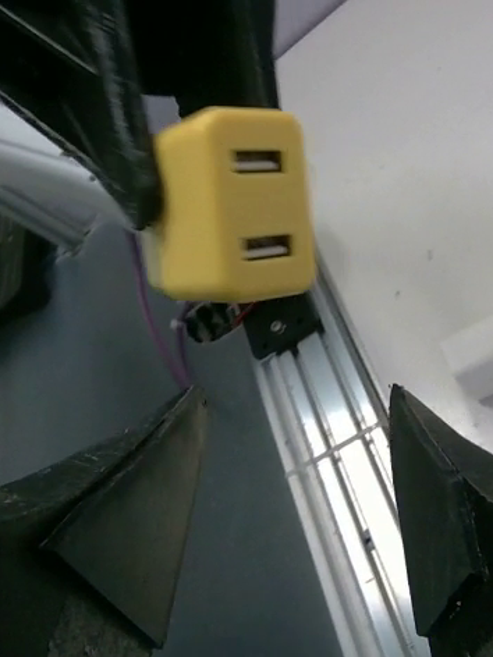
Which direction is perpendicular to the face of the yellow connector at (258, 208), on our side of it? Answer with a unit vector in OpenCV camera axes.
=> (0.42, 0.13, -0.90)
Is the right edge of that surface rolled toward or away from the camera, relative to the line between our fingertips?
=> away
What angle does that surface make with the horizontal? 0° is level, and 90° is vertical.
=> 72 deg
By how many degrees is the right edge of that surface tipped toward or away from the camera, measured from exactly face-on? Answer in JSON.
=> {"direction": "away", "degrees": 26}
